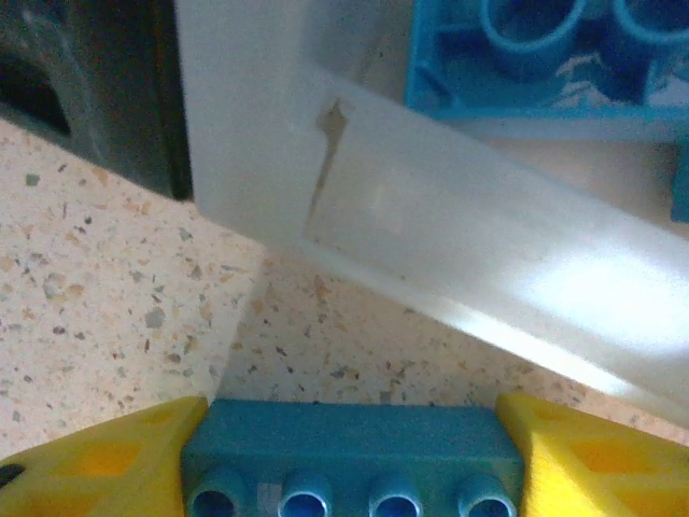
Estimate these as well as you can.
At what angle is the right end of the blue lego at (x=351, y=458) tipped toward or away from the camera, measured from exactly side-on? 0 degrees.
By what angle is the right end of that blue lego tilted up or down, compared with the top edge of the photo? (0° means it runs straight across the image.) 0 degrees.
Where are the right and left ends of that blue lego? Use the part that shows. (x=522, y=458) and (x=181, y=456)
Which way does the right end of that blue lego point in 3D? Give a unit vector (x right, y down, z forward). [1.00, 0.00, -0.02]
